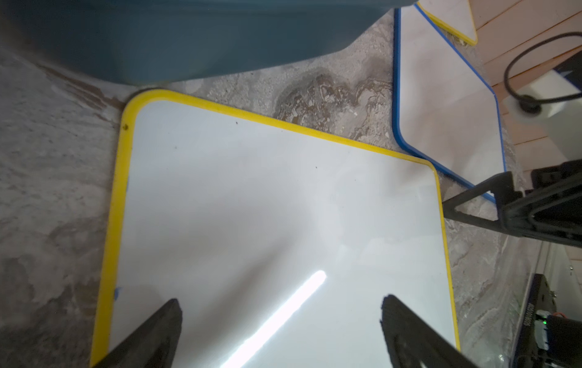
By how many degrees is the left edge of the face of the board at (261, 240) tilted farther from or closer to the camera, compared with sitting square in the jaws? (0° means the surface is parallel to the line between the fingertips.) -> 28 degrees closer to the camera.
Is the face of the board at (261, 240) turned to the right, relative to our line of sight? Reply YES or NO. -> YES
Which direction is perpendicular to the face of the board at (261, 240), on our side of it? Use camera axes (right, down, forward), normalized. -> [0.51, -0.17, -0.85]
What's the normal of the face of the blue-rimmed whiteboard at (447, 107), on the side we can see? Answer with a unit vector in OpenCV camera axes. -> [0.51, -0.17, -0.85]
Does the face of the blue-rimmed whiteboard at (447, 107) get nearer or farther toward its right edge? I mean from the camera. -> Farther.
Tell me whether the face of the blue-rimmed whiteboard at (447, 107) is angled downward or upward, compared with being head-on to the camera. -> Upward.
